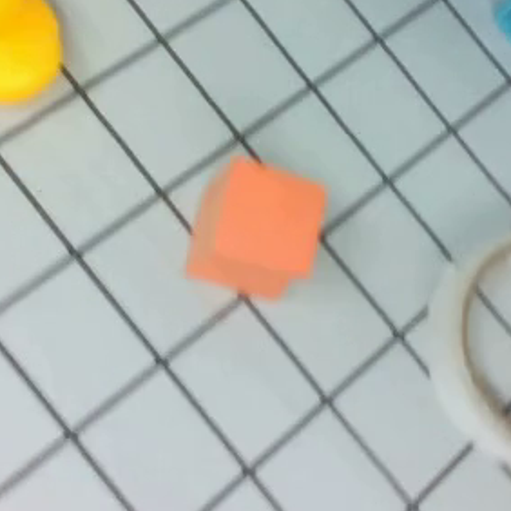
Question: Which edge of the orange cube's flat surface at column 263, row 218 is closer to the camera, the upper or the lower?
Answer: Lower

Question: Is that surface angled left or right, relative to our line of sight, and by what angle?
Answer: Right by 18°

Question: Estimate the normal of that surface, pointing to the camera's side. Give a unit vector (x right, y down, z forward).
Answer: x=0.30, y=-0.22, z=-0.93

